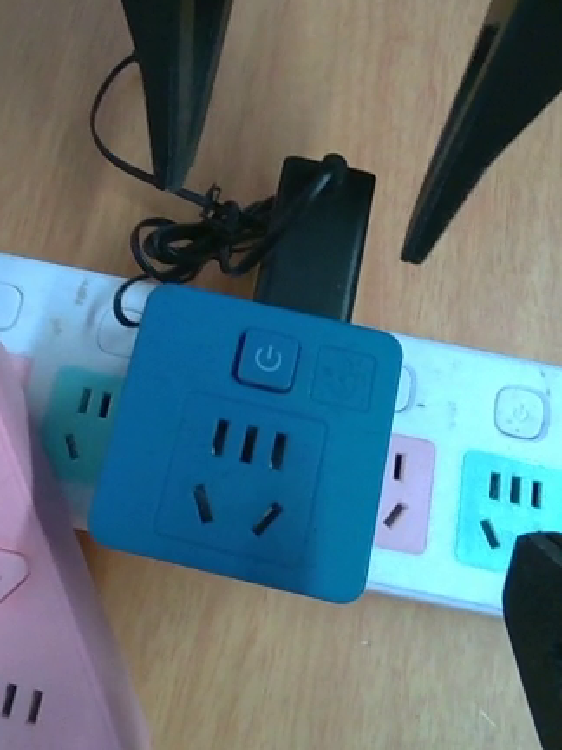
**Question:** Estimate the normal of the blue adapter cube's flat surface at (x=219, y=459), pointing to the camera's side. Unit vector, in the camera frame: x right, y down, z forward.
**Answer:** x=0.11, y=-0.21, z=-0.97

